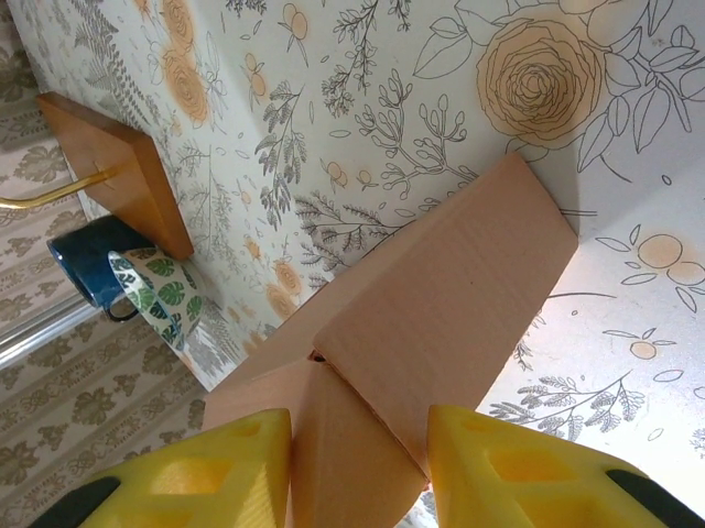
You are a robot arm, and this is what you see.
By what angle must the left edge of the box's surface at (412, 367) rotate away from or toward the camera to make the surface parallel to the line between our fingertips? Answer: Turn it away from the camera by 32°.
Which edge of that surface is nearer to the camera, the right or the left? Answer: Left.
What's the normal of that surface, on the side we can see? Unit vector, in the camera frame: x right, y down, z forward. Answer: [0.52, -0.22, -0.83]
